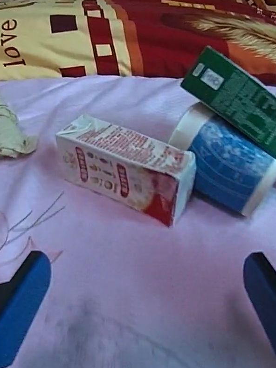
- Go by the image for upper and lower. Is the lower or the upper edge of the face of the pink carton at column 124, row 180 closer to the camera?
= the upper edge
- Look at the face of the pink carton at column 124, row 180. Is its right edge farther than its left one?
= no
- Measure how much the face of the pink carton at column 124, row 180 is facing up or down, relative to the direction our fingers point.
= 24 degrees down
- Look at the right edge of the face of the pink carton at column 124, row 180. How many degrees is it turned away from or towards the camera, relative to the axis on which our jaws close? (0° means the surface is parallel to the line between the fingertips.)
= 28 degrees towards the camera
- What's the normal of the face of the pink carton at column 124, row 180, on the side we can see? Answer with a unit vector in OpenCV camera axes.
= (-0.48, 0.57, -0.67)
